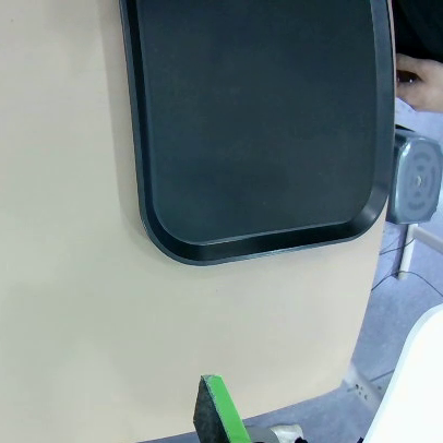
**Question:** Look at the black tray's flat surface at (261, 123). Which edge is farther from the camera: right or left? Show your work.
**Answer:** Normal (right, down, forward): x=0.41, y=0.31, z=-0.86
Result: The right edge.

